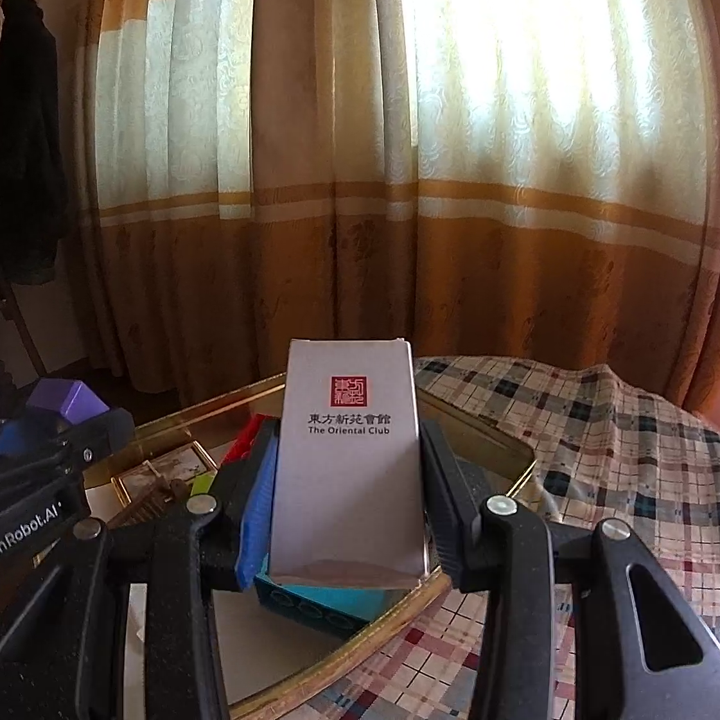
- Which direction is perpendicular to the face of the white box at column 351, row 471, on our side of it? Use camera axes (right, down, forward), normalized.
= (0.00, -0.57, -0.82)
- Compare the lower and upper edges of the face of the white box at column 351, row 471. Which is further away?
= The upper edge
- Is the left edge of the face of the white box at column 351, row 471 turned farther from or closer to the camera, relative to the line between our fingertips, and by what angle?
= Farther from the camera by 2 deg
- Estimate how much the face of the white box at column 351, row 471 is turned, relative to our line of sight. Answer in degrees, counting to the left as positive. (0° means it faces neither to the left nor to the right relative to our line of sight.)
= 1
